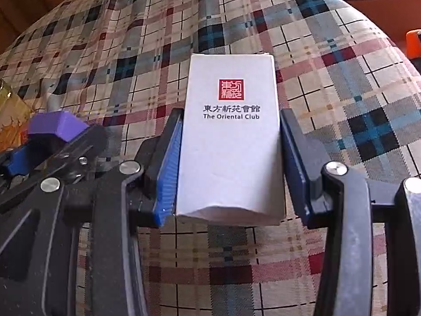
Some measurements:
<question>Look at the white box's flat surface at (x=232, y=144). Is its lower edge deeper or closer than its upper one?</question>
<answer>Closer.</answer>
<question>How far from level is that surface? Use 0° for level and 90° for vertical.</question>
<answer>19 deg.</answer>
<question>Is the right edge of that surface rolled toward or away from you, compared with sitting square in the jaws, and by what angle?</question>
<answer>Toward by 1 deg.</answer>
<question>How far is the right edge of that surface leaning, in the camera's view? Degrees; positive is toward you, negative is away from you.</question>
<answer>1</answer>
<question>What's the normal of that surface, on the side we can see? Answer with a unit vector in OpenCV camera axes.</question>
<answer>(-0.09, -0.28, -0.96)</answer>
